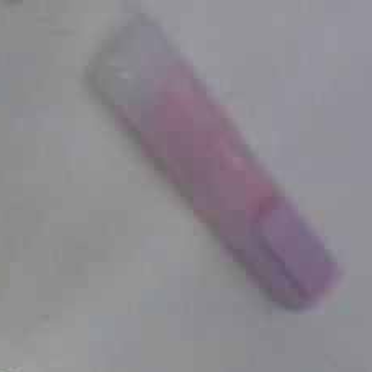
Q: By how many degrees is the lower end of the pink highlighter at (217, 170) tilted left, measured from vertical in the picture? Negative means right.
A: -37
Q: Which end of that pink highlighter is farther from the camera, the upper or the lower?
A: Lower.
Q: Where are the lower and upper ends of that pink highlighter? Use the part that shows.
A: (317, 302) and (115, 37)
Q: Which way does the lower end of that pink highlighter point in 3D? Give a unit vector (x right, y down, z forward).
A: [0.58, 0.72, 0.38]
